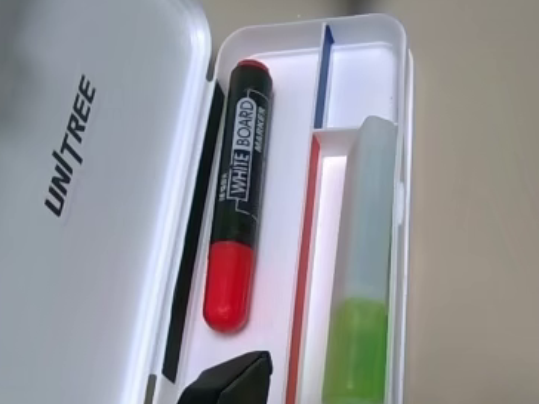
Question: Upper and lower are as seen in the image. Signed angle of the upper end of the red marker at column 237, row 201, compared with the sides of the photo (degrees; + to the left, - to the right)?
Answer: -6

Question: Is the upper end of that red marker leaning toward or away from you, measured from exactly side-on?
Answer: away

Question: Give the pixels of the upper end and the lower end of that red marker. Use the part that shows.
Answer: column 252, row 59 and column 224, row 331

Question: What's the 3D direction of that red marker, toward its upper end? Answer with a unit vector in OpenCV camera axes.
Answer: [0.09, -0.84, 0.53]

